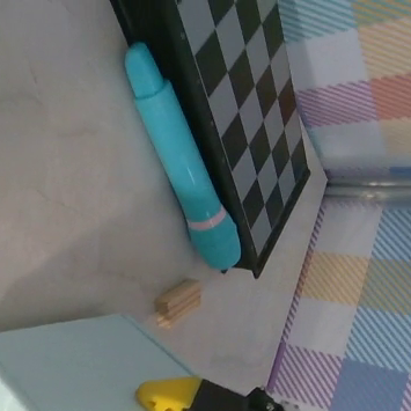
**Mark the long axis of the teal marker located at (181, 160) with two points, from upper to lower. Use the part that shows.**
(130, 46) and (228, 268)

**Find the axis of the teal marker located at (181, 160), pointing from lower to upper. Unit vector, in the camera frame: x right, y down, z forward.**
[-0.33, -0.76, -0.56]

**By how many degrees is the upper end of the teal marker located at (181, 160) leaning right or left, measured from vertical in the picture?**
24 degrees left.

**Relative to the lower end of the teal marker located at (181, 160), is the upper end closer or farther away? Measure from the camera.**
Closer.

